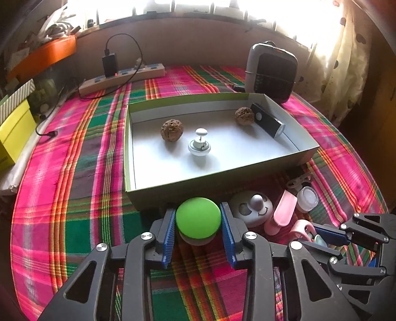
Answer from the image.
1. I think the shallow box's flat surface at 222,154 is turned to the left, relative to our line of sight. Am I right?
No.
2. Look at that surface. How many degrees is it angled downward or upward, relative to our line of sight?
Upward by 43 degrees.
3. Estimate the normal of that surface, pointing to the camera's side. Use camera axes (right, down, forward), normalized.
(0.08, -0.65, -0.76)
